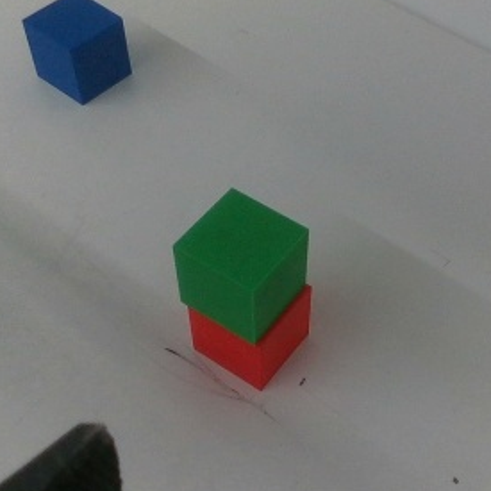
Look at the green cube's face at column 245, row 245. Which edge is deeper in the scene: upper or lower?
the upper edge
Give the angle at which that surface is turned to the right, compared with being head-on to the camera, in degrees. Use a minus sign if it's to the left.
-3
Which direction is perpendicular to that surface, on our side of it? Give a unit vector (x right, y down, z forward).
[-0.04, -0.56, -0.83]
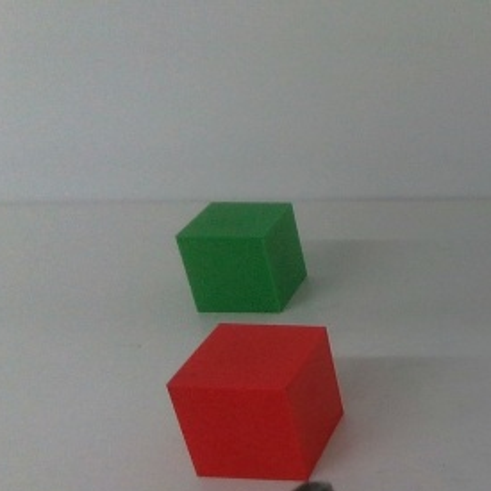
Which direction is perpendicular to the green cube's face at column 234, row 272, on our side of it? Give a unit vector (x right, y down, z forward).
[-0.32, 0.46, -0.83]
